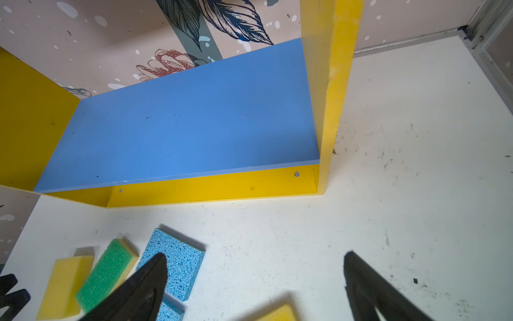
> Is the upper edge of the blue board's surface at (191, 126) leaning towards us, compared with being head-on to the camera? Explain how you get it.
Normal (right, down, forward): [-0.27, -0.40, -0.87]
Result: nope
